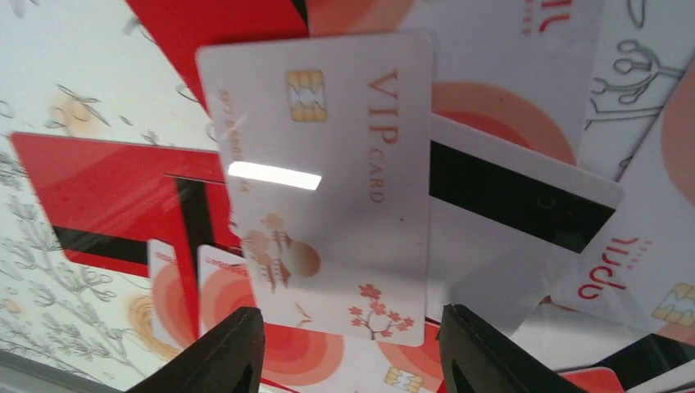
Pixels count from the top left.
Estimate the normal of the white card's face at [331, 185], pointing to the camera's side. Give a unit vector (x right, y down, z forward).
x=-0.27, y=0.43, z=-0.86
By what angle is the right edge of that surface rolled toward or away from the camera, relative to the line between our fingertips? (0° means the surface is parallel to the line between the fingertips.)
14 degrees toward
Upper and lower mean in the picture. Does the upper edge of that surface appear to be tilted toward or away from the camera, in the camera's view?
toward
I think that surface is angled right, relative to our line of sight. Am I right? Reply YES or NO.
NO
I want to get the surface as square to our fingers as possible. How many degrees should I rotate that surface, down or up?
turn it 1 degree up
